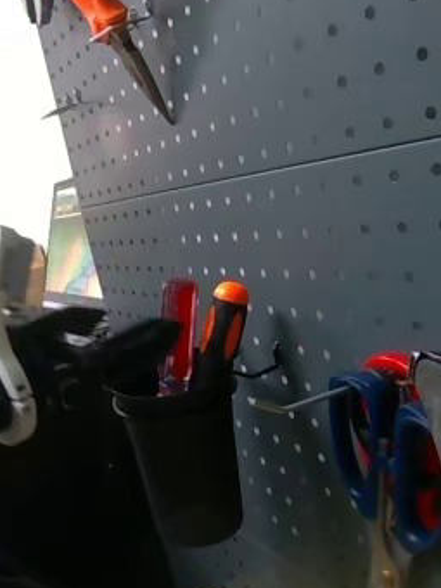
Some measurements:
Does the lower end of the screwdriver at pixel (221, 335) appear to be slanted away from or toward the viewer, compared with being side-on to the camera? toward
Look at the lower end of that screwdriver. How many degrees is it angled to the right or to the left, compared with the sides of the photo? 17 deg left
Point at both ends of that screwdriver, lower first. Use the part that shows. (205, 388) and (238, 282)
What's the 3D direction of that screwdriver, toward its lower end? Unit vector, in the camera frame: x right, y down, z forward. [-0.28, 0.93, -0.23]
